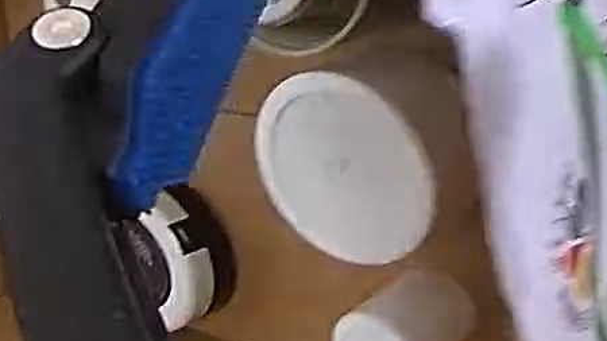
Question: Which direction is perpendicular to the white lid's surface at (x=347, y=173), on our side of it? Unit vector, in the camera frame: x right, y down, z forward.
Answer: x=-0.63, y=0.31, z=-0.71

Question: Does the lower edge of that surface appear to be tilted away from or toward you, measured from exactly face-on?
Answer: Away

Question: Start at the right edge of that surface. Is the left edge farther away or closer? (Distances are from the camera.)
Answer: Farther away

